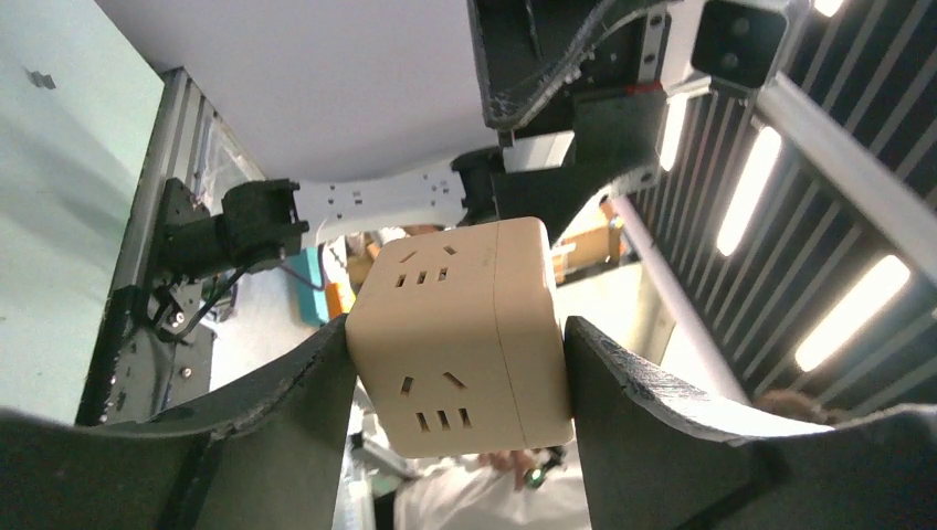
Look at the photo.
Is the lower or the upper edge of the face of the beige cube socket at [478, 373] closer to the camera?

upper

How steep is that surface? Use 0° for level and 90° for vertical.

81°

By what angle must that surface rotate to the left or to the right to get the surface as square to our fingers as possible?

turn it 3° right

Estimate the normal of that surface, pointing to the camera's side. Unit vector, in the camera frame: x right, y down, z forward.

x=-0.06, y=0.44, z=-0.90

